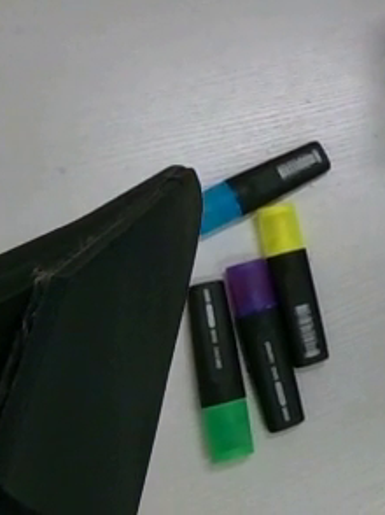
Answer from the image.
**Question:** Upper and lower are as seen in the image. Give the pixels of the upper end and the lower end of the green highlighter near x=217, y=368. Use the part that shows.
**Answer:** x=205, y=282 and x=230, y=461

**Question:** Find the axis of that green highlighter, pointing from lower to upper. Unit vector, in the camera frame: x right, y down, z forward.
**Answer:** [-0.15, -0.98, 0.16]

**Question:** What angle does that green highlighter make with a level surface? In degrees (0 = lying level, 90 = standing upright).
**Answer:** 2°

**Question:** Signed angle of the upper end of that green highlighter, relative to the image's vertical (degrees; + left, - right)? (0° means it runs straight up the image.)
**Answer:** 8

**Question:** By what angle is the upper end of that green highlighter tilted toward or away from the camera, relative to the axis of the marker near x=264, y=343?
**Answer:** 5° away from the camera

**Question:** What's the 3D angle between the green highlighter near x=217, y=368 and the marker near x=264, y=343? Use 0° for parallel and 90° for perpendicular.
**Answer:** 7°

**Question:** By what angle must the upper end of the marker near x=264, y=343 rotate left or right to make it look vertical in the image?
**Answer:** turn it 14° right

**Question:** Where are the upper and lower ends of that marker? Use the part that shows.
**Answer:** x=244, y=262 and x=285, y=428

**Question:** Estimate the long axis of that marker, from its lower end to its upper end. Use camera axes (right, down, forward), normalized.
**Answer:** [-0.24, -0.97, 0.07]

